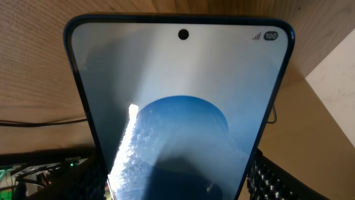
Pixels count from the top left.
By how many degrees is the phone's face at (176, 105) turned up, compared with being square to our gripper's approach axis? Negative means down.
-1
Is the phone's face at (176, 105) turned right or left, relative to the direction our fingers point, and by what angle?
Right by 1°
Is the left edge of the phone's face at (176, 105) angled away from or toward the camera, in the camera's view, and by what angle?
0°
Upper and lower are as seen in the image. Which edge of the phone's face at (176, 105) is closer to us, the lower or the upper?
Upper
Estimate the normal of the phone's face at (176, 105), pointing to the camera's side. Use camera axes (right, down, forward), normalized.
[0.01, 0.45, -0.89]
